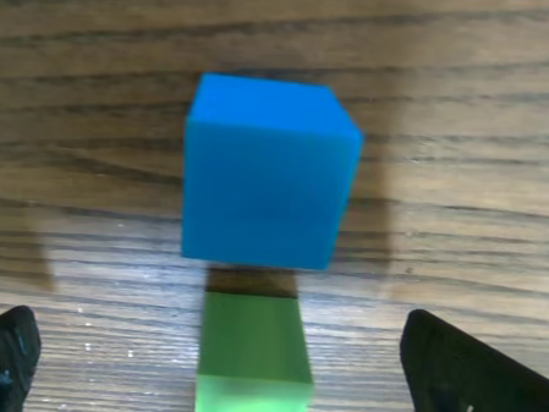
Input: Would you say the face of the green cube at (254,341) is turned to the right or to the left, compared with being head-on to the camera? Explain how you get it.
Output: Normal (right, down, forward): x=0.14, y=-0.85, z=-0.50
Result: to the right
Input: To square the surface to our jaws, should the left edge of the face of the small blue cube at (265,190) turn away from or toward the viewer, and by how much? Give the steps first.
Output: Normal (right, down, forward): x=0.08, y=0.49, z=-0.87
Line between the fingertips: x=0.99, y=0.02, z=0.13
Result: turn it 1 degree toward the viewer
